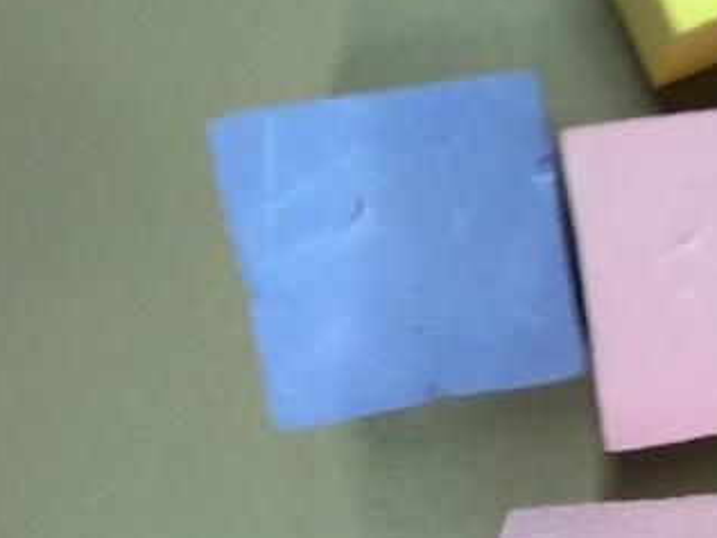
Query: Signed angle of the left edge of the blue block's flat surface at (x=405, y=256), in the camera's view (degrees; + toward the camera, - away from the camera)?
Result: -12
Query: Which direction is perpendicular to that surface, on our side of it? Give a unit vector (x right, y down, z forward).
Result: x=-0.26, y=0.04, z=-0.97
